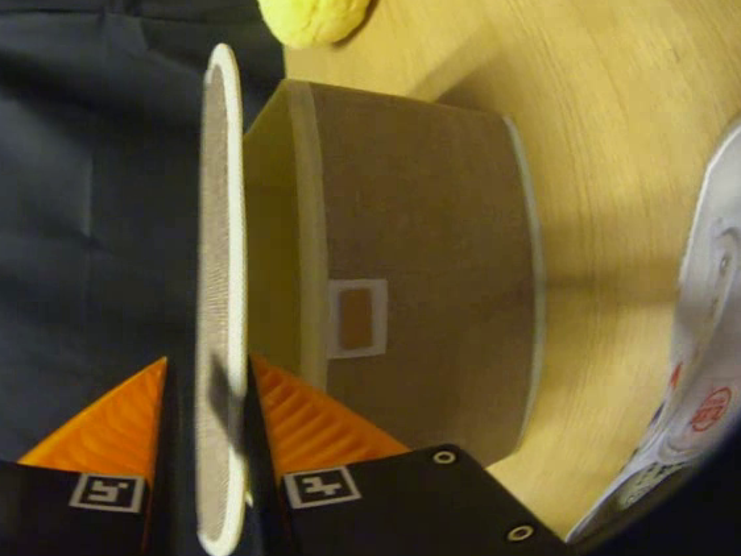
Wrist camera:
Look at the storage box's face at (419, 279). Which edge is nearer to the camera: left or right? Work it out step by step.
Normal (right, down, forward): (0.56, -0.05, -0.82)
Result: left

